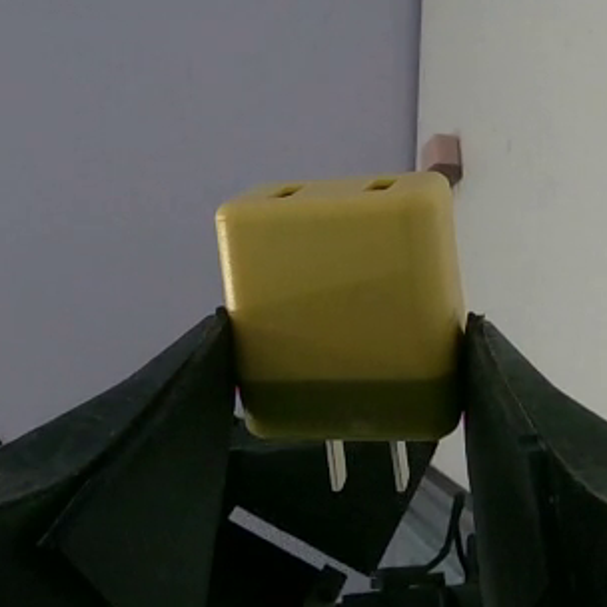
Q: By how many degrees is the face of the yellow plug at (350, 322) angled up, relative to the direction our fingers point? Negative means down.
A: 37
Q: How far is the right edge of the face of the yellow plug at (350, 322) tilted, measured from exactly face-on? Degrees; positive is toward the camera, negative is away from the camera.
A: 12
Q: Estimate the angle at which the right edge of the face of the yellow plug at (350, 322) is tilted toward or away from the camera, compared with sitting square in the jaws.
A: 9° toward the camera.
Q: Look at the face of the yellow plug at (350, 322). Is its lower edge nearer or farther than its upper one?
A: Farther.
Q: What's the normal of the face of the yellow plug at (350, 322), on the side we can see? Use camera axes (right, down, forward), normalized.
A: x=-0.25, y=0.30, z=-0.92
